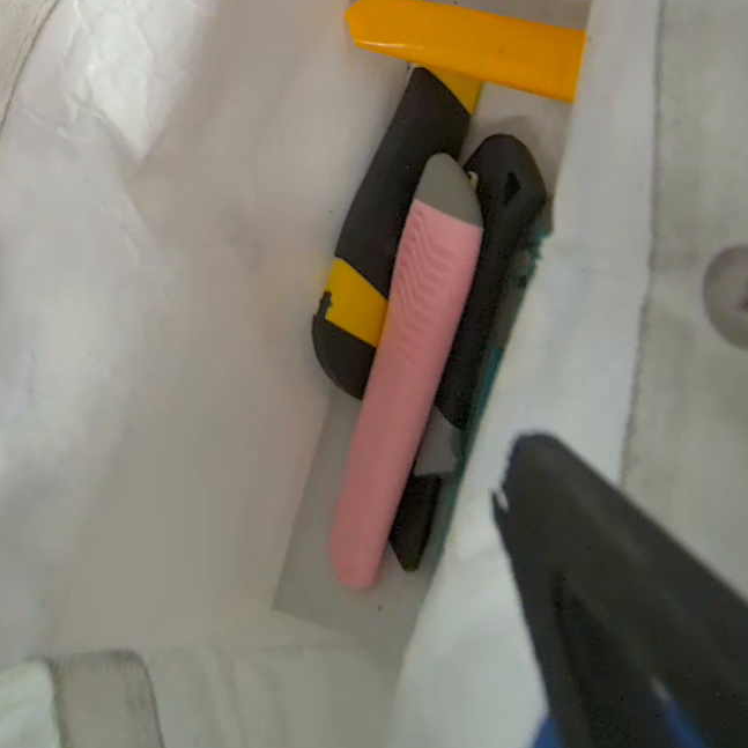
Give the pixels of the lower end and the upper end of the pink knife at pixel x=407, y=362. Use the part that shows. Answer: x=344, y=584 and x=464, y=162
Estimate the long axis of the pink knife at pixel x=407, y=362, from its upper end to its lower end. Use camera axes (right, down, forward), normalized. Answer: (-0.33, 0.90, 0.28)
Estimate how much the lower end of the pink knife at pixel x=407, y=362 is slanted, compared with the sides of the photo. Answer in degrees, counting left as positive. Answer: 16
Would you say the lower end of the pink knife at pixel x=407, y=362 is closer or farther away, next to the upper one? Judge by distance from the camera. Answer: Farther away
